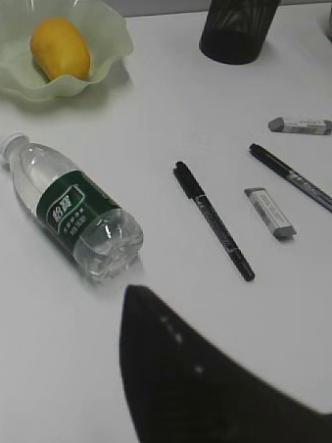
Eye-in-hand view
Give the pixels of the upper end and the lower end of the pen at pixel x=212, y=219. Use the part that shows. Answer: x=176, y=162 and x=251, y=279
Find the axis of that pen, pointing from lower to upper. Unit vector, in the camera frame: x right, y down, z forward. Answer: [-0.40, -0.76, 0.52]
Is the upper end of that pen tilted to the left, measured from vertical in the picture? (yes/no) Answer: yes
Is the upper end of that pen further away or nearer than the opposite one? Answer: further away
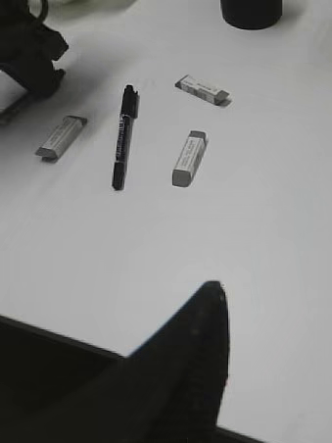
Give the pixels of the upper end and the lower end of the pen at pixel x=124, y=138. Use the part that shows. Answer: x=132, y=86 and x=116, y=190
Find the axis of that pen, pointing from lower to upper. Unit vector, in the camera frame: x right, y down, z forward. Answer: [0.06, -0.80, 0.60]
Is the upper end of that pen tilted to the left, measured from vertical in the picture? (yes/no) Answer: no
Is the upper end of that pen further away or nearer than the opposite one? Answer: further away
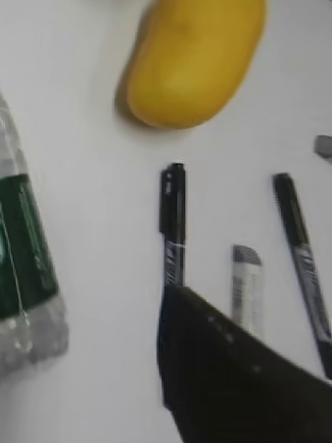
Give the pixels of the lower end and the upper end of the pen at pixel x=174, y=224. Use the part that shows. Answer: x=175, y=287 and x=173, y=163
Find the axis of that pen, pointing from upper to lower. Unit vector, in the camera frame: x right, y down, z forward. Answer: [0.00, 1.00, -0.04]
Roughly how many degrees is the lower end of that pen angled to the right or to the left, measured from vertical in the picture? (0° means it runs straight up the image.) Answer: 1 degree to the right
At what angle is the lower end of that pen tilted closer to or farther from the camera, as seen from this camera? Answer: 2 degrees closer to the camera
